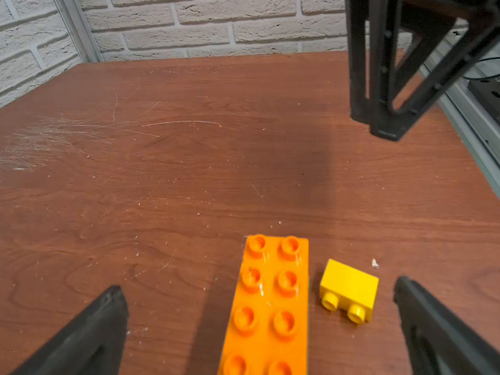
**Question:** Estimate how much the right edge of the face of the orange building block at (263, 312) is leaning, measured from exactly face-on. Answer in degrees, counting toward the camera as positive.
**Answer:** 8

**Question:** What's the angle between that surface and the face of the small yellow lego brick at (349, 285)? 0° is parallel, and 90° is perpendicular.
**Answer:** 4 degrees

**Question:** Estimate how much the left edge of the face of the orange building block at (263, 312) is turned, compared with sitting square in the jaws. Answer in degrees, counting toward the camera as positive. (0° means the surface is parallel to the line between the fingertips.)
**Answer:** -7

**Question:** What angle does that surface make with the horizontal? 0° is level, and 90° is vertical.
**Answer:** 3 degrees

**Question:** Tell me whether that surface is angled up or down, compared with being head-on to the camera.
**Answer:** up

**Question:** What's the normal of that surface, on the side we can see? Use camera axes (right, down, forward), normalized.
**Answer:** [-0.15, -0.74, -0.66]

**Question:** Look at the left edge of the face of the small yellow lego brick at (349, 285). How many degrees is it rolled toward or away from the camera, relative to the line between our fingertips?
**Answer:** 3 degrees away

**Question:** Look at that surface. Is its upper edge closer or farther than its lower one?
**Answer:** farther

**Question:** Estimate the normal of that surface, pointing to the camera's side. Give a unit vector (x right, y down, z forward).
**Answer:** [-0.09, -0.74, -0.67]

